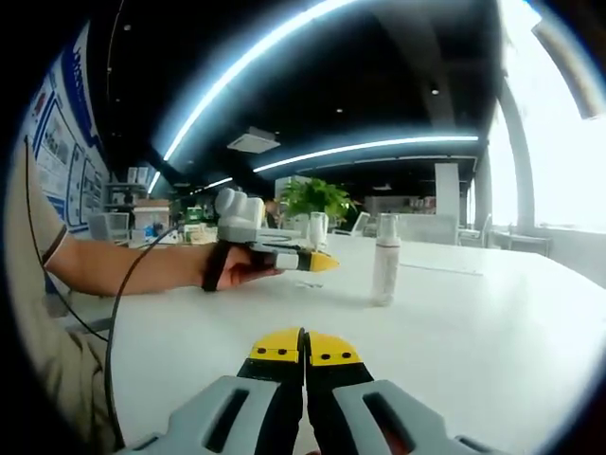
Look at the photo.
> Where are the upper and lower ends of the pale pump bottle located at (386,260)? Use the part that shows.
(389,214) and (381,306)
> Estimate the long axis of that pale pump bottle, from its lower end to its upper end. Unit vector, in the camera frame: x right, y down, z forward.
x=0.03, y=-1.00, z=-0.04
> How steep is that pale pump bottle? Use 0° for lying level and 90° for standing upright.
89°
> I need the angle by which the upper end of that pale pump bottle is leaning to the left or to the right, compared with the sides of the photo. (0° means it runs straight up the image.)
5° right
